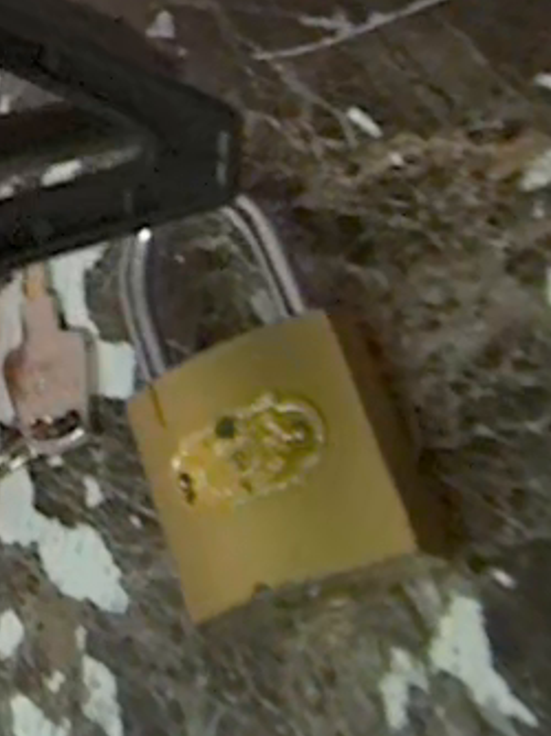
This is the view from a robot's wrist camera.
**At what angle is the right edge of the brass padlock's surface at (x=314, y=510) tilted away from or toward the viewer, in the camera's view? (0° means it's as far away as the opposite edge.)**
28° toward

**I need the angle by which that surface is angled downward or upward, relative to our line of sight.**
4° up

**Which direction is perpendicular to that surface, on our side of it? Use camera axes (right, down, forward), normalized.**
[-0.48, -0.12, -0.87]

